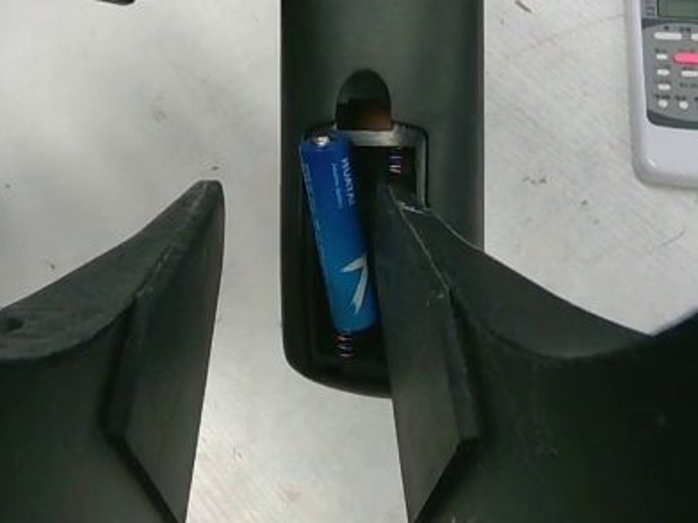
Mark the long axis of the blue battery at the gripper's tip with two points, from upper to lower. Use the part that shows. column 322, row 136 and column 359, row 332
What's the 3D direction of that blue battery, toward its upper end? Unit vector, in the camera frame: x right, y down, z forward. [-0.17, -0.93, -0.32]
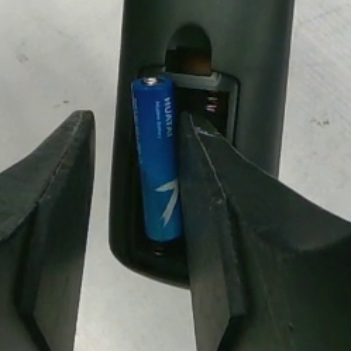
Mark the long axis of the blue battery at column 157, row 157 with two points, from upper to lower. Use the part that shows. column 151, row 77 and column 163, row 241
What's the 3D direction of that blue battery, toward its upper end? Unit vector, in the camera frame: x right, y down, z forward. [-0.06, -0.92, -0.38]
